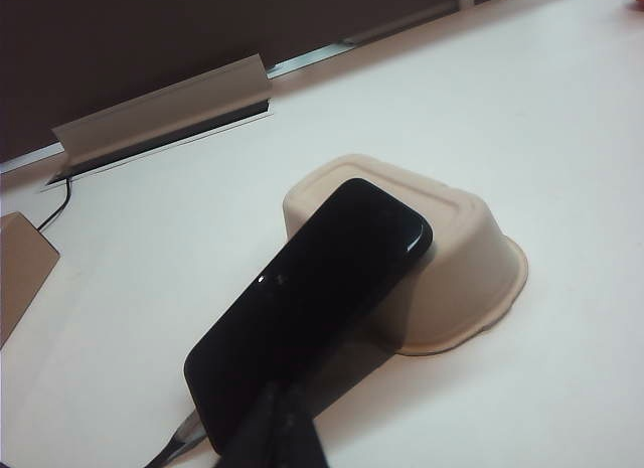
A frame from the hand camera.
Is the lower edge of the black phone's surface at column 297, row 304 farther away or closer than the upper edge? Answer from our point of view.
closer
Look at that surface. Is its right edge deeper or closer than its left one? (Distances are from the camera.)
closer
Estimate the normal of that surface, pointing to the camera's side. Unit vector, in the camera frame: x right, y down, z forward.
(-0.54, -0.48, -0.69)
